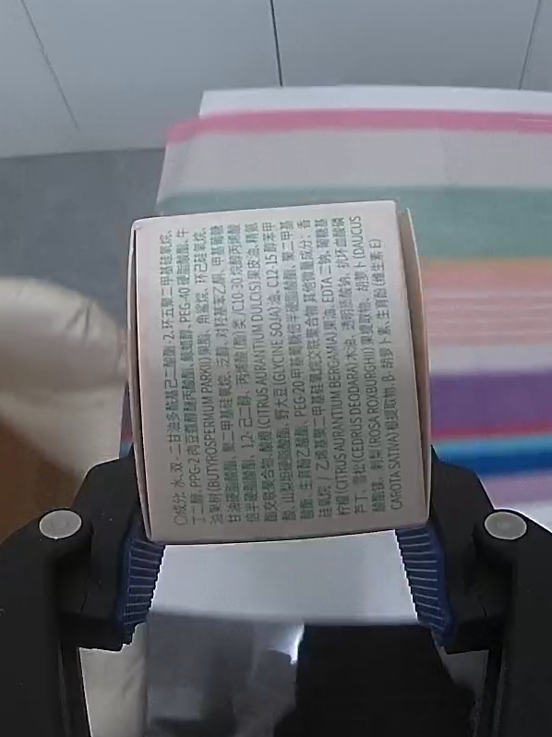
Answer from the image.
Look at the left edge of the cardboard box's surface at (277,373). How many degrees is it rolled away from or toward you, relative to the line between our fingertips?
away by 2 degrees
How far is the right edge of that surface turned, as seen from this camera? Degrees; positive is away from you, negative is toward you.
-1
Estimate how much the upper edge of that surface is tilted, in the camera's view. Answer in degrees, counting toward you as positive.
-1
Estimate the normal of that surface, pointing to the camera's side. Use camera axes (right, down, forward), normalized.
[-0.02, -0.03, -1.00]
